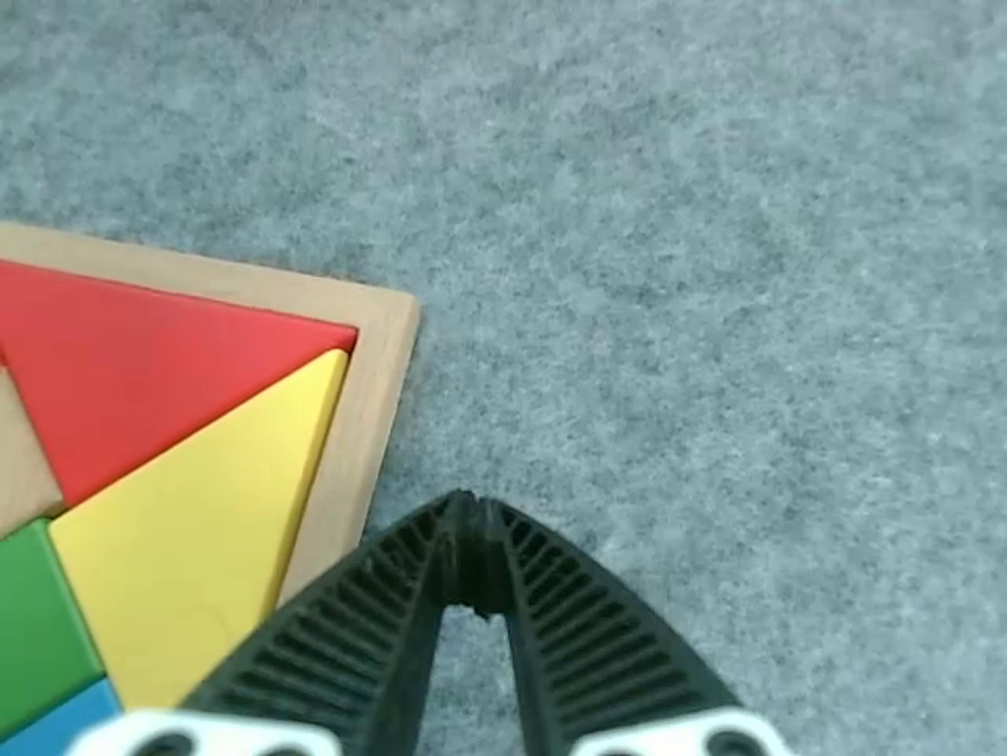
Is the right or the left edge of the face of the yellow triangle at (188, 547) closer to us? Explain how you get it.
Normal (right, down, forward): [-0.09, -0.27, -0.96]
Result: right
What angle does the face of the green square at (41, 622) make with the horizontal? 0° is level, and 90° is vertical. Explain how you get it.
Normal (right, down, forward): [-0.06, -0.30, -0.95]
Up: [-0.11, -0.27, -0.96]
Result: 4°
